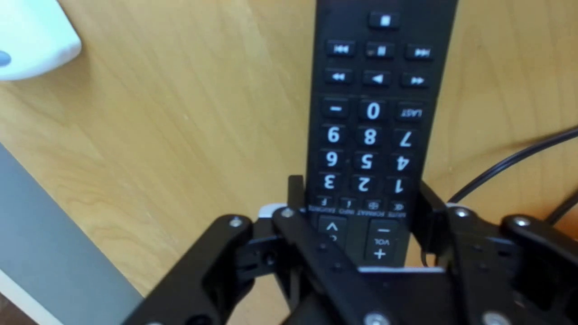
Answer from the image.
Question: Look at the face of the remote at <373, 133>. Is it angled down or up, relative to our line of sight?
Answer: Down

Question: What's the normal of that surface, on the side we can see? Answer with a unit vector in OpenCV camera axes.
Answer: (-0.08, 0.38, -0.92)

